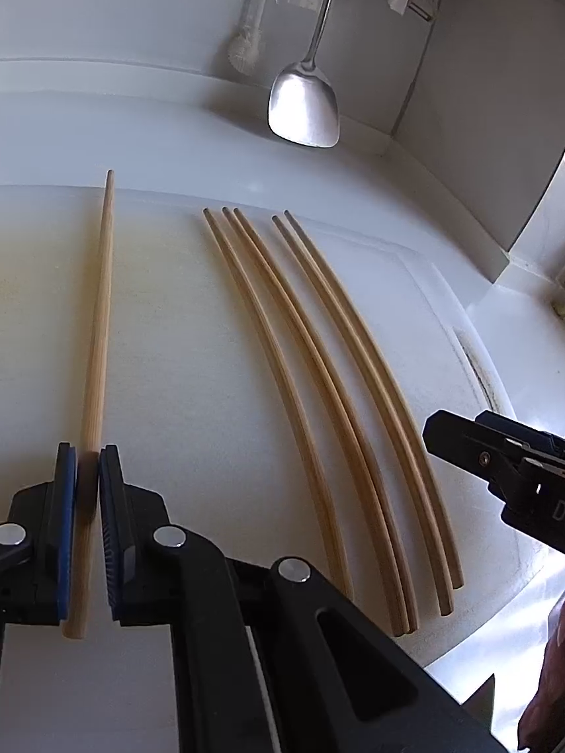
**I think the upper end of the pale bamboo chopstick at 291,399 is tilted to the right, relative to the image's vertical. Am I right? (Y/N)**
N

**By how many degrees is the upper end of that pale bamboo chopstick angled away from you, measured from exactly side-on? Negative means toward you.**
29

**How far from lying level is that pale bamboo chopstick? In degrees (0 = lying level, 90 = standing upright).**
0°

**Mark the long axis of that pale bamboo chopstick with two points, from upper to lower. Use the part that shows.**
206,208 and 343,599

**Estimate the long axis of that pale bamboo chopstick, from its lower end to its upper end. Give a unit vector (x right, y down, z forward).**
[-0.33, -0.84, 0.43]

